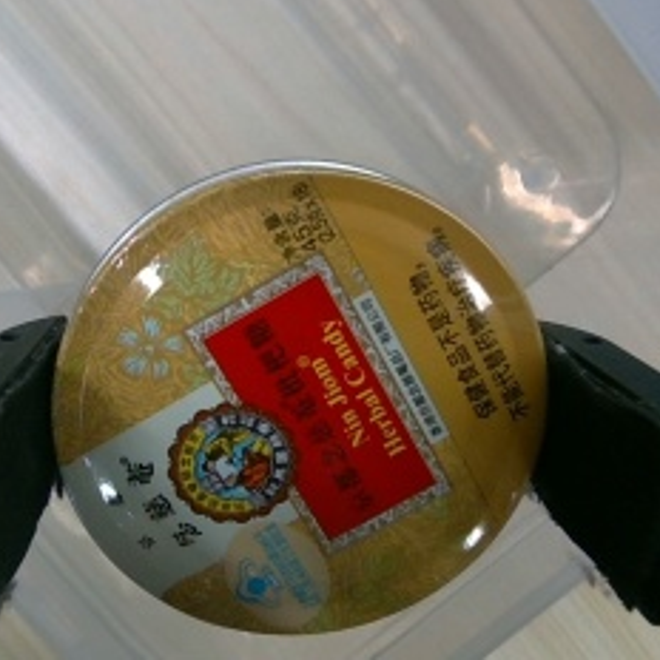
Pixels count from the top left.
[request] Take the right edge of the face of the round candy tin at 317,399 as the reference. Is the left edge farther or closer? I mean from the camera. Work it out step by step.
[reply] Normal (right, down, forward): x=0.19, y=0.21, z=-0.96
Result: Closer.
